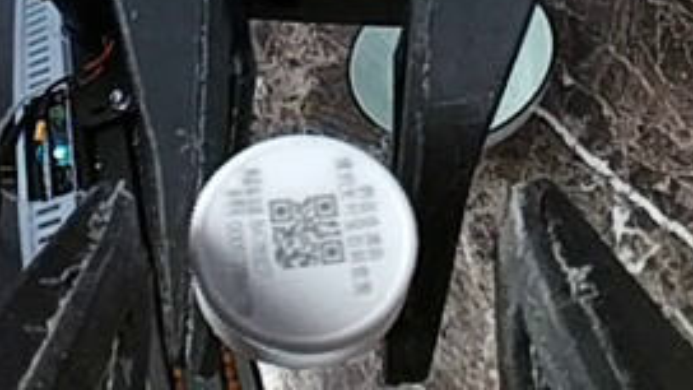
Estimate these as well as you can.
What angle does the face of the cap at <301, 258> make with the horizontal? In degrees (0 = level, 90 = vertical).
24°
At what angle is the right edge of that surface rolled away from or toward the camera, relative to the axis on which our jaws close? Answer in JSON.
{"direction": "none", "degrees": 0}
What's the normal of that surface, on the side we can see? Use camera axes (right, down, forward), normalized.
(0.01, -0.14, -0.99)
